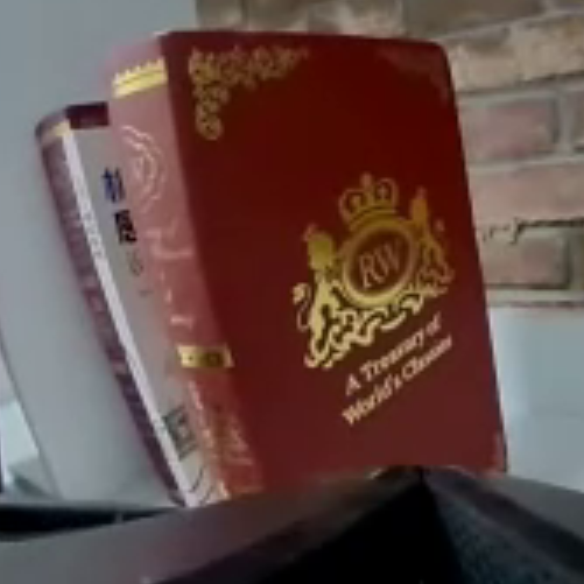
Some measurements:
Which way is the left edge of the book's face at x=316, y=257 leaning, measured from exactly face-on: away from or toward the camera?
Toward.
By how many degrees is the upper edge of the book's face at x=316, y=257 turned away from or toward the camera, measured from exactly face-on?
3° toward.
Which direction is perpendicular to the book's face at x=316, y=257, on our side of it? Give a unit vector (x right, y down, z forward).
(0.51, 0.10, -0.86)
